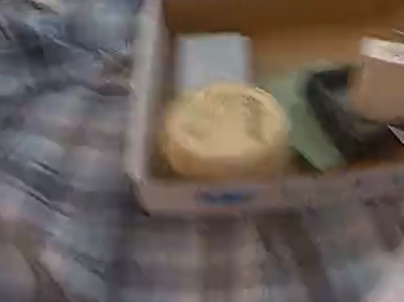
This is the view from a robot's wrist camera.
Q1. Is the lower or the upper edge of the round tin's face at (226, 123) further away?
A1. upper

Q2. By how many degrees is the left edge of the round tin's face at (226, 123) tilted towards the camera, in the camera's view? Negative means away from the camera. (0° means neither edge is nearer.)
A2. -3

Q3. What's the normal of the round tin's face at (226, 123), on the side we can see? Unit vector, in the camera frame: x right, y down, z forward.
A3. (-0.06, -0.63, -0.77)

